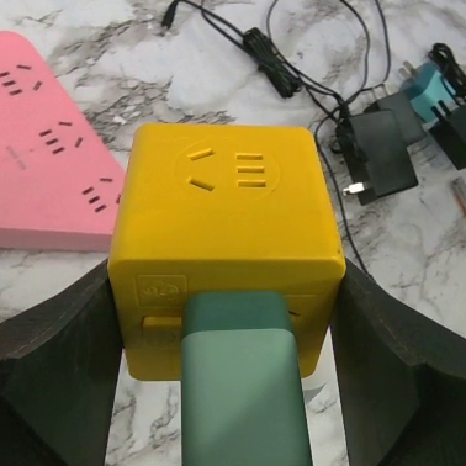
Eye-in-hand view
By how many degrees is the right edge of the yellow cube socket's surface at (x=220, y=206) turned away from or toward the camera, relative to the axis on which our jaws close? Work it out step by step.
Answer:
Normal (right, down, forward): [0.04, -0.68, -0.73]
Line between the fingertips: [1.00, 0.00, -0.04]
Result: 4 degrees away
